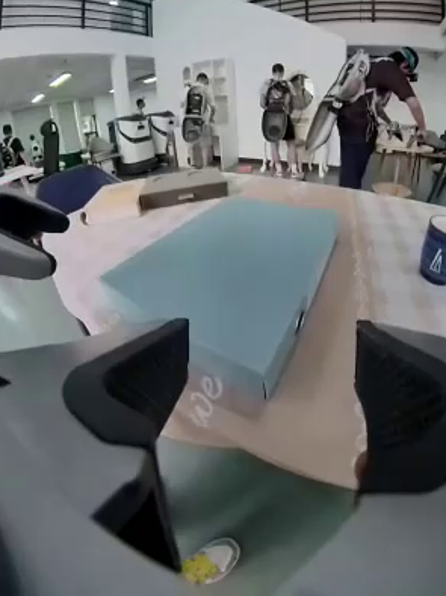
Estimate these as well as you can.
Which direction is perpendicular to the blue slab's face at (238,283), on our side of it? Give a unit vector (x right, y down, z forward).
[-0.13, -0.69, -0.71]
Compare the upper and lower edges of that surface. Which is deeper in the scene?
The upper edge.
